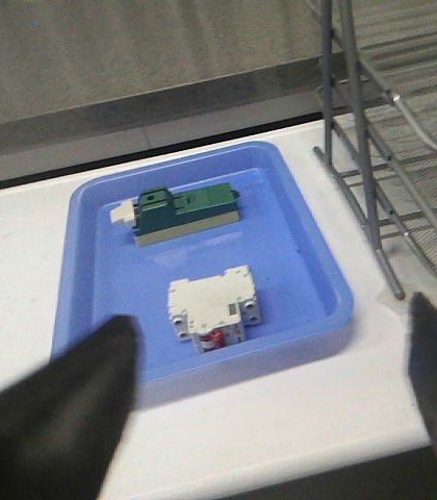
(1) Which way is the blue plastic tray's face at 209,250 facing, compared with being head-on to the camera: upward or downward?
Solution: up
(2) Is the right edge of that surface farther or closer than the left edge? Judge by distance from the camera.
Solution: closer
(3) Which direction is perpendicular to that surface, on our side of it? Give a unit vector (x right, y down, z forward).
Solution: [-0.22, -0.73, -0.65]
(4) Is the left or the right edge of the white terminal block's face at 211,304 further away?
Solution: left
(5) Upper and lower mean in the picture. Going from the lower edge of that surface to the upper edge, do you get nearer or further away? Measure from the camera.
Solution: further away
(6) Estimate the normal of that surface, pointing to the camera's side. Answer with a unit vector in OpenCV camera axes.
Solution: [-0.21, -0.73, -0.65]
